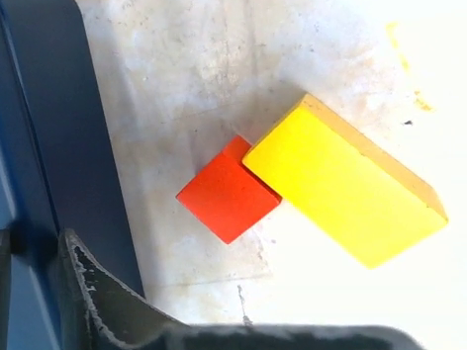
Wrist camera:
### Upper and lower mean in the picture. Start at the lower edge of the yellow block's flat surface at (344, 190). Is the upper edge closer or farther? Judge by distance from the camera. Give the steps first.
Normal (right, down, forward): (-0.18, 0.30, -0.94)
Result: closer

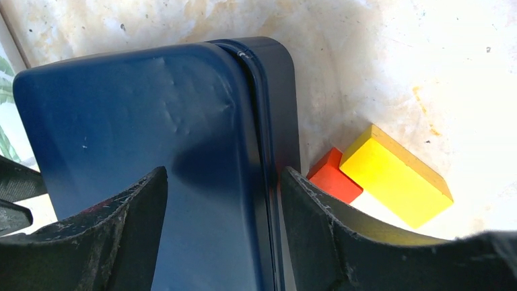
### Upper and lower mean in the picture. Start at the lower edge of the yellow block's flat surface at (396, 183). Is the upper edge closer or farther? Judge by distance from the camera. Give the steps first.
Normal (right, down, forward): (-0.34, 0.33, -0.88)
Result: closer

